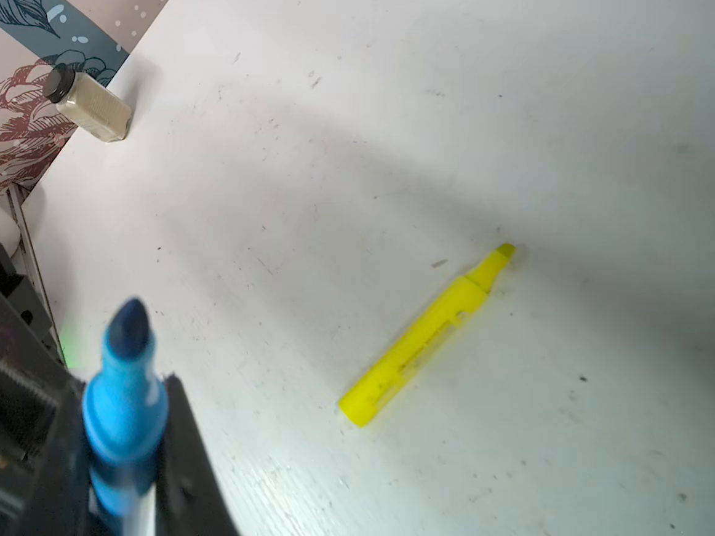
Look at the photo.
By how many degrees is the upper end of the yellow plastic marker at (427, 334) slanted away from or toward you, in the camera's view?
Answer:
0 degrees
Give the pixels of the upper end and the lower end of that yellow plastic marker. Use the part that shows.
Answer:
(513, 245) and (348, 417)
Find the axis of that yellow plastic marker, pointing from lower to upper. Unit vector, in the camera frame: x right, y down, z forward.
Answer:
x=0.66, y=-0.76, z=0.01
